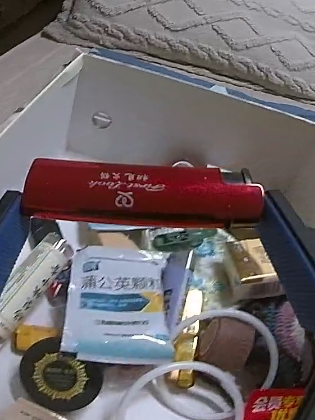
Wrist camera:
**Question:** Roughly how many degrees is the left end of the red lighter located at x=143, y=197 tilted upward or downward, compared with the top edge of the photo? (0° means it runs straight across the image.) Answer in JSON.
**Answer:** {"direction": "up", "degrees": 4}

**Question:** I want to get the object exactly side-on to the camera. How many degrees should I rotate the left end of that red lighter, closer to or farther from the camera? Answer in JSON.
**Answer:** {"turn": "farther", "degrees": 1}

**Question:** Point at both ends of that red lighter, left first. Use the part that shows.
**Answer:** x=22, y=183 and x=264, y=202

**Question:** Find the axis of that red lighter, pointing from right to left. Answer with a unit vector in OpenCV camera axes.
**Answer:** [-1.00, -0.07, -0.06]

